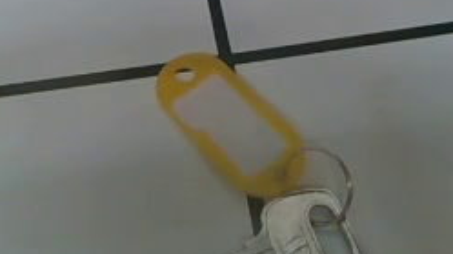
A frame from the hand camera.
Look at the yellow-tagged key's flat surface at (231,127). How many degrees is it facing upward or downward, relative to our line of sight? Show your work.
Normal (right, down, forward): (-0.05, -0.49, -0.87)
Result: Up by 29°.
